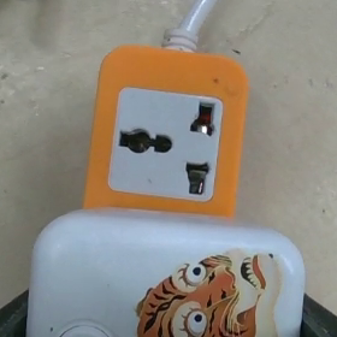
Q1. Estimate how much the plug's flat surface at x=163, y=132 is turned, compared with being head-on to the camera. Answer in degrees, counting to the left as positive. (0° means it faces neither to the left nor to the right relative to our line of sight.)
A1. -3

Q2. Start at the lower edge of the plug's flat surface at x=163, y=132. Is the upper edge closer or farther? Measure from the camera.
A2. farther

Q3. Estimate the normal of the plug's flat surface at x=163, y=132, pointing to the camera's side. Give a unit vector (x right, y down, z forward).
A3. x=0.06, y=-0.13, z=-0.99

